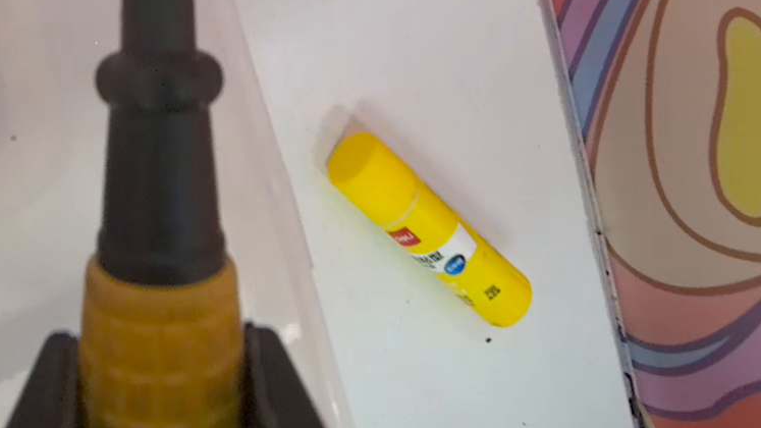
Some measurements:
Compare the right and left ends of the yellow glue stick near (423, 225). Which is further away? The right end.
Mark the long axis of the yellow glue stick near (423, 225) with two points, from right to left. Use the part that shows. (523, 317) and (337, 146)
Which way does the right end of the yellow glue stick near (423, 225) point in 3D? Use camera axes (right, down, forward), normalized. [0.64, 0.53, 0.56]
